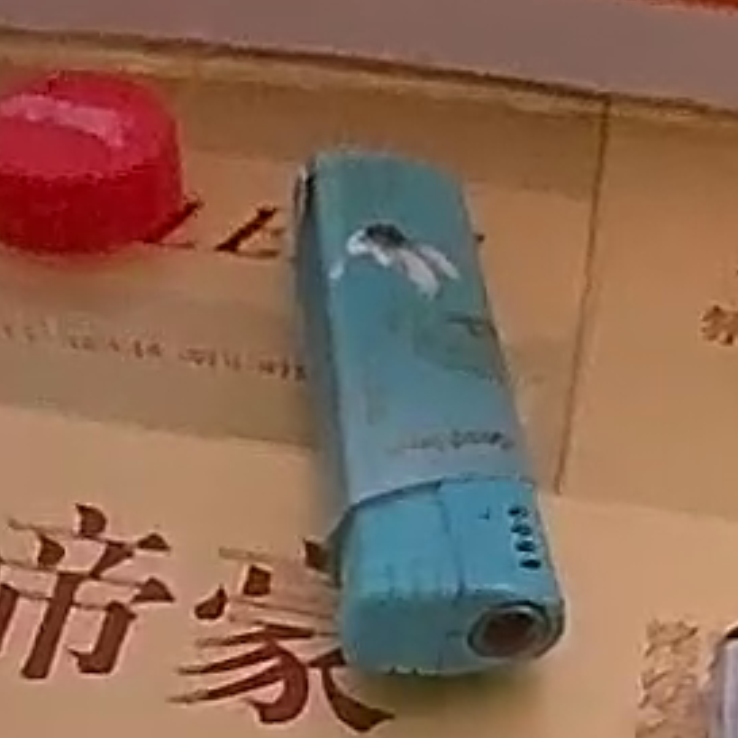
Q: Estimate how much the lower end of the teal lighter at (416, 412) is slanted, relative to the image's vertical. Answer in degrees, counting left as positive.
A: -9
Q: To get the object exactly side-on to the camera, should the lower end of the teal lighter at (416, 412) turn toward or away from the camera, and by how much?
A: turn it away from the camera by 51 degrees
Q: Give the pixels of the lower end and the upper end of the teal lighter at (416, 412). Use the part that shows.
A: (457, 683) and (370, 142)
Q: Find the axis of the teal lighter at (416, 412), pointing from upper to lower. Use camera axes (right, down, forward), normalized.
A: (0.08, 0.62, -0.78)
